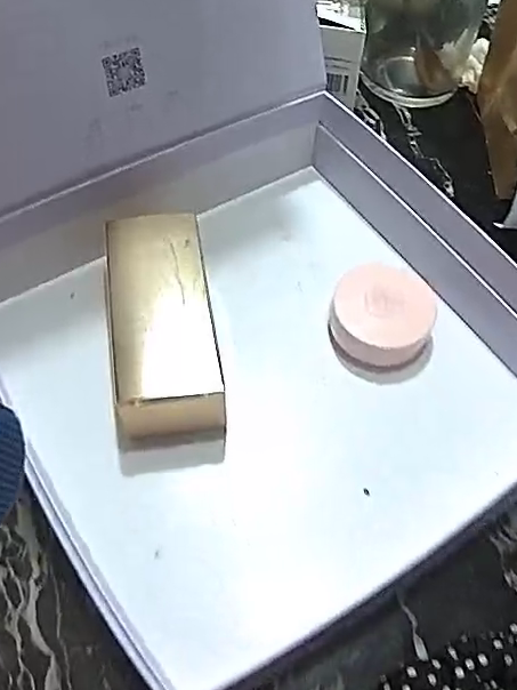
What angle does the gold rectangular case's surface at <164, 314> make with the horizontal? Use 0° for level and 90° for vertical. 1°
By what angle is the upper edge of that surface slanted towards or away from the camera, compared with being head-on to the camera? away from the camera by 34°
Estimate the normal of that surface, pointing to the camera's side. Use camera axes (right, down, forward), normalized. [0.03, -0.52, -0.85]
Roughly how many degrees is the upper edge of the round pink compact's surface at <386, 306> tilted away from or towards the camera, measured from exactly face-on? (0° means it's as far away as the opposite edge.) away from the camera by 31°
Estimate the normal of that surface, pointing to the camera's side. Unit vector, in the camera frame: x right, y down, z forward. [0.01, -0.46, -0.89]
